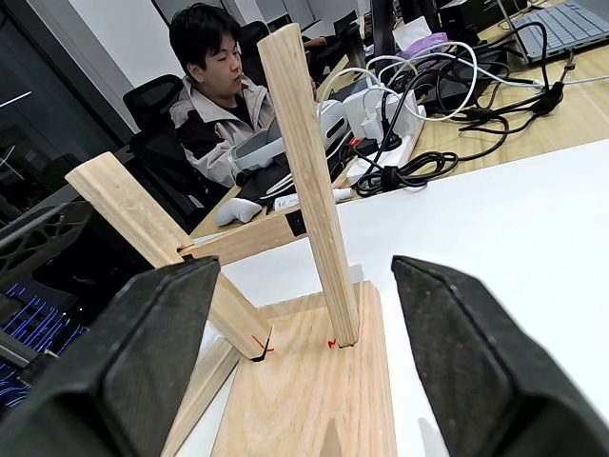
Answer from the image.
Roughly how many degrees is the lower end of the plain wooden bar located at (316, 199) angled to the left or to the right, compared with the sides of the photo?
to the right by 13°
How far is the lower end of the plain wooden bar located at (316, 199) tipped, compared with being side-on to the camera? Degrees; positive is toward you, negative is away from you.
-26
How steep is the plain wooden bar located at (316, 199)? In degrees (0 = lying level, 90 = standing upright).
76°
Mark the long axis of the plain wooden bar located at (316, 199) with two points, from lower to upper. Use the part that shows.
(349, 344) and (276, 28)
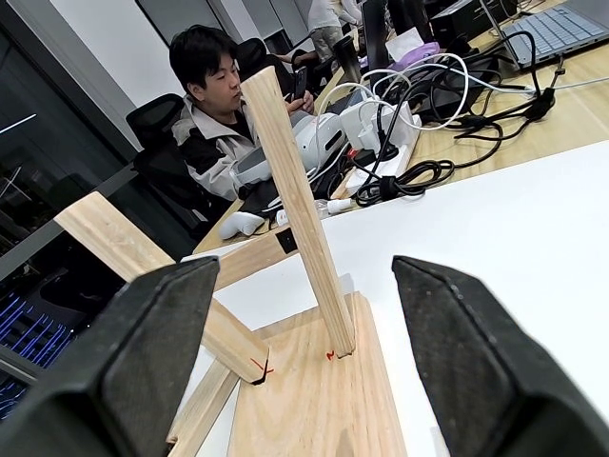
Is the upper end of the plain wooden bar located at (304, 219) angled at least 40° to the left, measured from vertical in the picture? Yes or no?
no
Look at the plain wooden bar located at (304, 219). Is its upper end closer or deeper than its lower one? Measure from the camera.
closer
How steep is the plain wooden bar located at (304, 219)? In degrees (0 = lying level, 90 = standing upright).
74°
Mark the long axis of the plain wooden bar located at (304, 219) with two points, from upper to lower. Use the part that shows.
(256, 71) and (347, 355)
